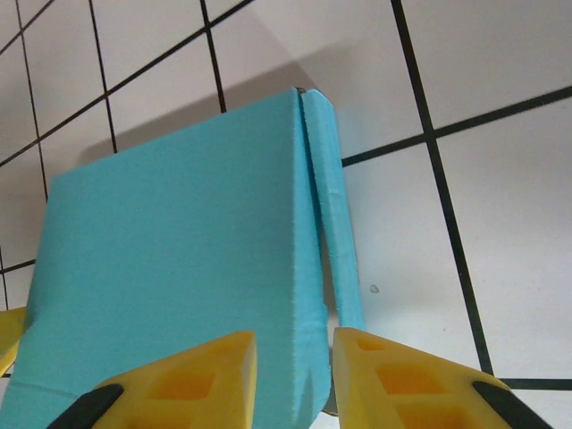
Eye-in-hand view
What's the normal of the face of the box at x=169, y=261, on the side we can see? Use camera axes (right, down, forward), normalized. [-0.49, -0.19, -0.85]
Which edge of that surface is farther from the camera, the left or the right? the left edge
